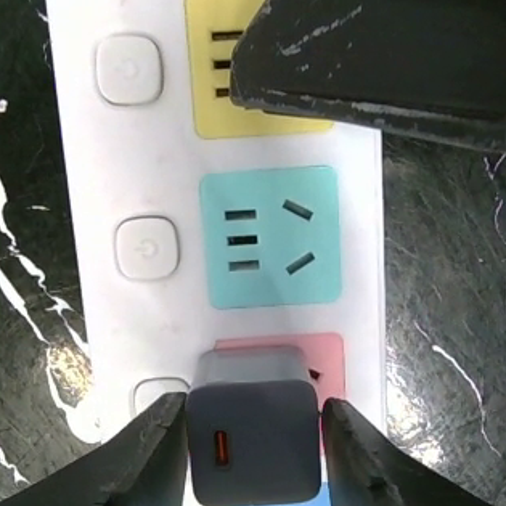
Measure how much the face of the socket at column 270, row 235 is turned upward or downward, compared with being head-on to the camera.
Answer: Downward by 4 degrees
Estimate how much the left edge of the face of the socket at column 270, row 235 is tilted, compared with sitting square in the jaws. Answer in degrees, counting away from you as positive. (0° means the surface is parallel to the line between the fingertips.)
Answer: -2
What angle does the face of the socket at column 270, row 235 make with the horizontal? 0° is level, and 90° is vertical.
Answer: 0 degrees
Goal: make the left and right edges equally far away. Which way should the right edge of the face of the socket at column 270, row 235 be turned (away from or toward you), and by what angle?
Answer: Turn it toward me by 2 degrees
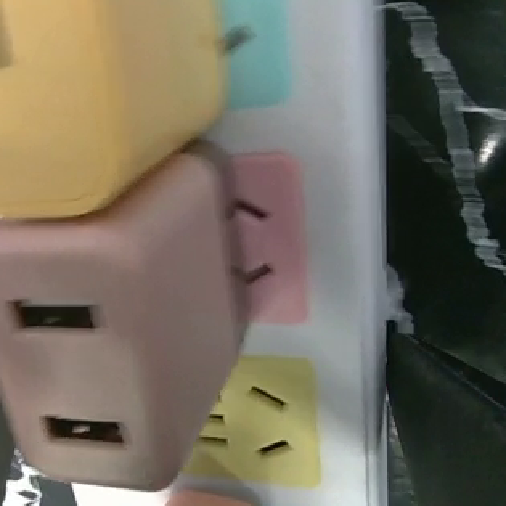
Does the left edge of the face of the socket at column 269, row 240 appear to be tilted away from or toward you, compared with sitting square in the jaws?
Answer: Away from me
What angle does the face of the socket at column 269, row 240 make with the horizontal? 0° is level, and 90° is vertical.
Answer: 7 degrees
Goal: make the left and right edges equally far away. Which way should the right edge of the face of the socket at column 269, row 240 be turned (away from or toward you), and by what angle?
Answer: Turn it away from me by 5 degrees
